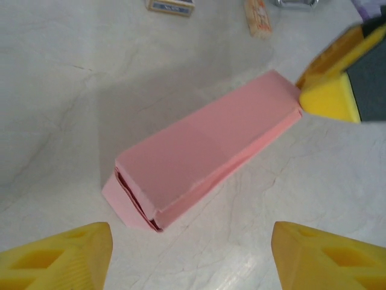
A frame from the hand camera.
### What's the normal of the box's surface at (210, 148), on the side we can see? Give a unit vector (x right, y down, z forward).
[0.18, -0.55, -0.82]

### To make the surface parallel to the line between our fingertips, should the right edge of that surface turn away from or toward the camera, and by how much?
Turn it 10° toward the camera

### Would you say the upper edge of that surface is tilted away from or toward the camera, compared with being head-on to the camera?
Away

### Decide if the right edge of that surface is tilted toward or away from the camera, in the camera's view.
Away

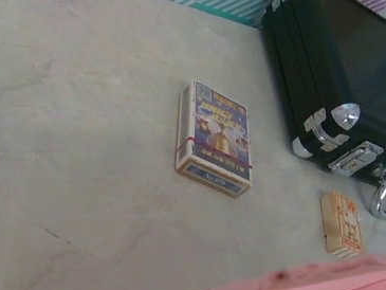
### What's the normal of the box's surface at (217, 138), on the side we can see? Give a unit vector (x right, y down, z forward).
[0.57, -0.57, -0.59]

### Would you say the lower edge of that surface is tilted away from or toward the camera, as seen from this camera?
Toward

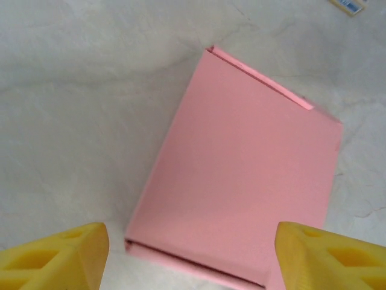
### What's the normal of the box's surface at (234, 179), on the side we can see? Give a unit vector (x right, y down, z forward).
[0.33, -0.17, -0.93]

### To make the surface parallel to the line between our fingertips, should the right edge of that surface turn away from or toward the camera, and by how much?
Turn it 19° toward the camera

